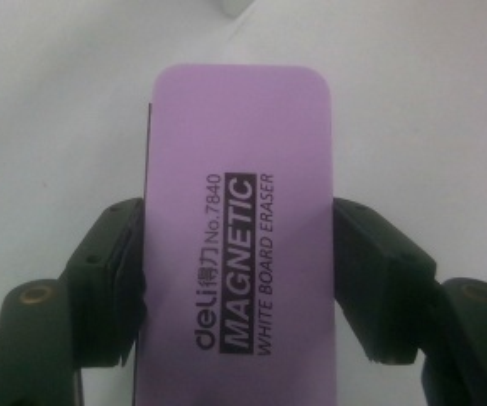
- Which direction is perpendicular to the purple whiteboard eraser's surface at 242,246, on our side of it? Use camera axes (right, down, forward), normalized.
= (0.14, -0.13, -0.98)
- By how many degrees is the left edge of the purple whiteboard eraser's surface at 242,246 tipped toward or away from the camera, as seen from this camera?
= 8° toward
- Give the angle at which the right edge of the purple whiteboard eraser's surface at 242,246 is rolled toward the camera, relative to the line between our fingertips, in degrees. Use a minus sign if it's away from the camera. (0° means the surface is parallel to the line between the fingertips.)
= -2
